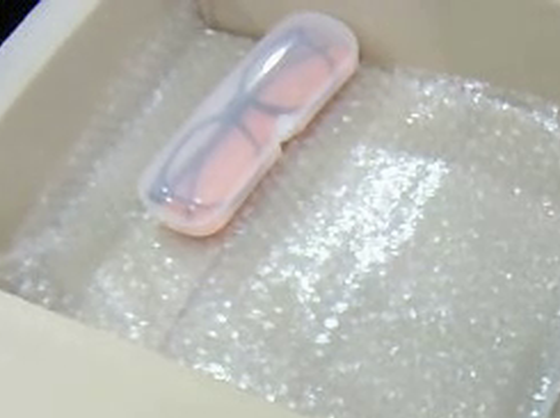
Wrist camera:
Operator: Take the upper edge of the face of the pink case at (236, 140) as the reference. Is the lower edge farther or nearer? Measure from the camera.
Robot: Nearer
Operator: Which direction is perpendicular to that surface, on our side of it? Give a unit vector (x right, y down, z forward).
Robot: [-0.06, -0.44, -0.90]
